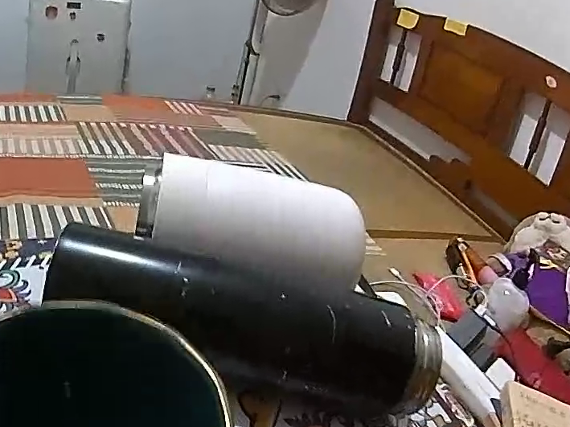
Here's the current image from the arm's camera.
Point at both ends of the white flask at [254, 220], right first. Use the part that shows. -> [365, 254] and [141, 190]
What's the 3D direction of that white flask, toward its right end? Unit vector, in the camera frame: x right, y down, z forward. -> x=0.94, y=0.26, z=0.23
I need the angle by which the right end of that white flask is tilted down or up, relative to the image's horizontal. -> 16° down
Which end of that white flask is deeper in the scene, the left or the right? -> Right
